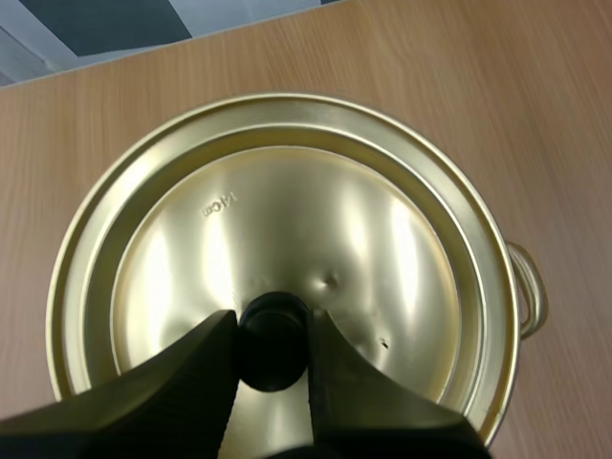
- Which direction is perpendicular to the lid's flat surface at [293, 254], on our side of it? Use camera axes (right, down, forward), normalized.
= x=-0.06, y=-0.06, z=-1.00
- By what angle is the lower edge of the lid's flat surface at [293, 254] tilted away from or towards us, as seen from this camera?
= 0 degrees.
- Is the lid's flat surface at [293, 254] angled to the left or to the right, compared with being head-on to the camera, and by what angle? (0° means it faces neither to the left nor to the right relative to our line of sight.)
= Left by 5 degrees.
